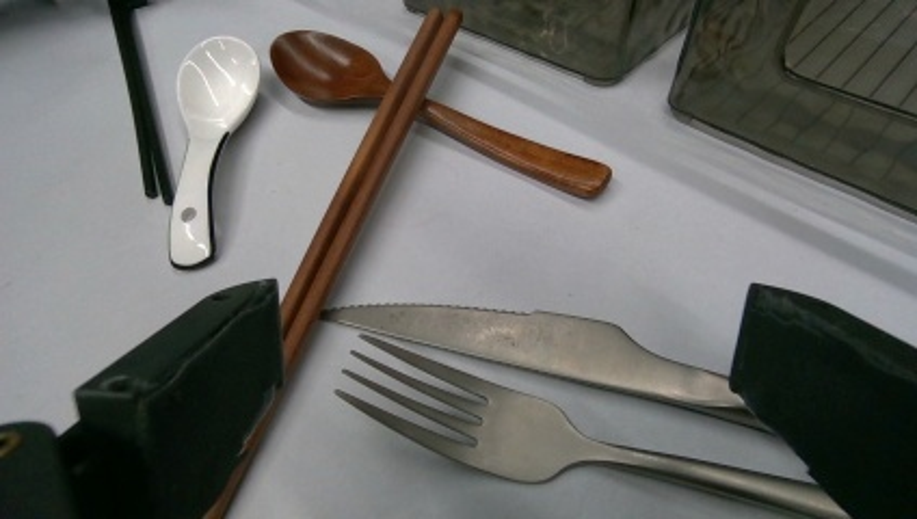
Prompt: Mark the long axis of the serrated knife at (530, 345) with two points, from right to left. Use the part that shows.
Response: (768, 396) and (328, 301)

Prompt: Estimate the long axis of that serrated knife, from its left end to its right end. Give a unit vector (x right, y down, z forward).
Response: x=0.95, y=0.16, z=-0.28

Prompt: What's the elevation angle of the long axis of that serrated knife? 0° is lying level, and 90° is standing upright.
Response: 1 degree

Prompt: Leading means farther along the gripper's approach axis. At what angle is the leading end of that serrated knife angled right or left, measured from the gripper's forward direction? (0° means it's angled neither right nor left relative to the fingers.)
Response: left by 71 degrees

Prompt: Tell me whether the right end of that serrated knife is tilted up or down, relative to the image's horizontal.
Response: down

